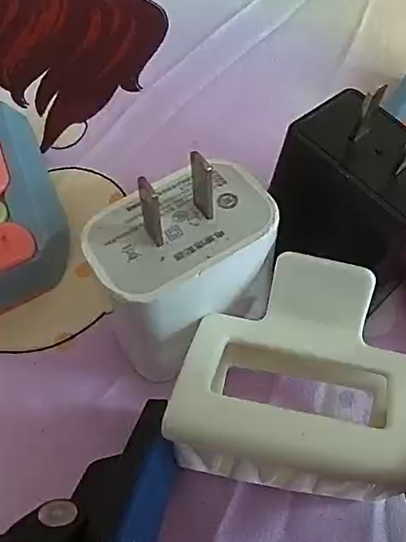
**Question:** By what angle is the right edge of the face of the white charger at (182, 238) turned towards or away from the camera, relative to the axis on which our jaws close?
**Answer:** Away by 6 deg.

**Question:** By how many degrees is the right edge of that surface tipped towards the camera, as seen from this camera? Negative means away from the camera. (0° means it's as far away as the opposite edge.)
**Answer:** 3

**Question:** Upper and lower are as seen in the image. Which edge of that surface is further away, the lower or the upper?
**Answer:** Upper.

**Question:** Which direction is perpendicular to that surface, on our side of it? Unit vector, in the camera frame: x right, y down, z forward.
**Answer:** (-0.01, -0.52, -0.85)

